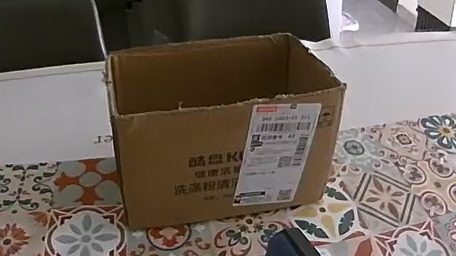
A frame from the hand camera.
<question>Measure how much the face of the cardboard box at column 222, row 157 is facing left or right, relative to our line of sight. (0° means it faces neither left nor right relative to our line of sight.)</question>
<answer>17 deg right</answer>
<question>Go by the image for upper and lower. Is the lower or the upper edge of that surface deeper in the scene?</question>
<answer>lower</answer>
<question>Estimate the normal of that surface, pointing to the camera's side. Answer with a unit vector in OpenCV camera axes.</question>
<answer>[0.25, 0.56, -0.79]</answer>
